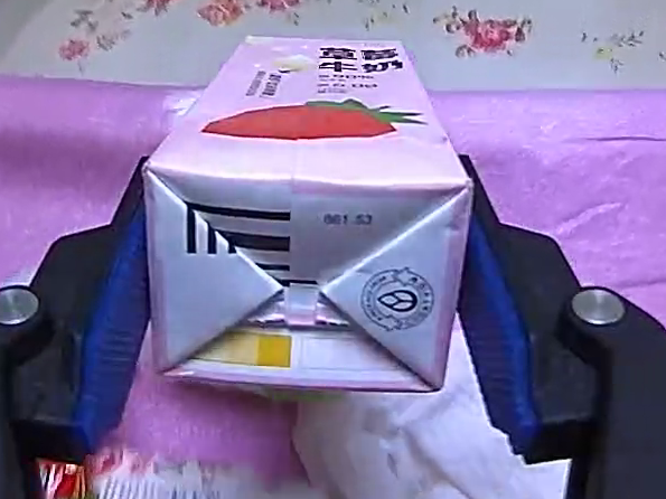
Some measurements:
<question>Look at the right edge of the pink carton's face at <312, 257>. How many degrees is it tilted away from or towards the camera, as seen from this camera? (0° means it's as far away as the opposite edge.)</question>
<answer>4 degrees towards</answer>
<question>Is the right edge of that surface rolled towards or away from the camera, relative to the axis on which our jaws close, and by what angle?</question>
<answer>5 degrees towards</answer>
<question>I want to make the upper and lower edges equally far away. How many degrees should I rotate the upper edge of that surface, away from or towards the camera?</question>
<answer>turn it 16 degrees away from the camera</answer>
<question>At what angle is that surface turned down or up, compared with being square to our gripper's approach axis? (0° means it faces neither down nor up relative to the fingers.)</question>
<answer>20 degrees up</answer>
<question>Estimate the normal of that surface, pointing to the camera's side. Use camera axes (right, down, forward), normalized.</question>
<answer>[-0.04, 0.26, -0.97]</answer>
